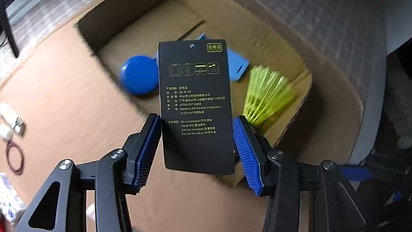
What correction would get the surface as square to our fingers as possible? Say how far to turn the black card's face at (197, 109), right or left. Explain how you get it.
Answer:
Normal (right, down, forward): (0.01, 0.04, -1.00)
Fingers: (-0.06, -0.50, 0.87)
Result: Turn it right by 4°
